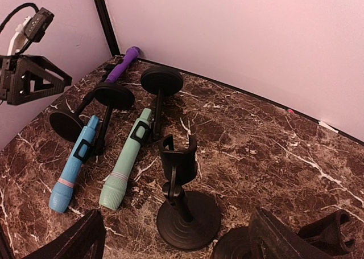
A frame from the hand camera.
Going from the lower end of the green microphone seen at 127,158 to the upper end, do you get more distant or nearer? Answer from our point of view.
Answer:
more distant
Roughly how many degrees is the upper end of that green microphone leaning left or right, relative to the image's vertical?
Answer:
right by 24°
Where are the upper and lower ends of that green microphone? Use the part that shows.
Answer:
150,109 and 106,207
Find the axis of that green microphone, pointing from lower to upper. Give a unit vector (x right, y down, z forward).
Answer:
x=0.28, y=-0.81, z=0.52
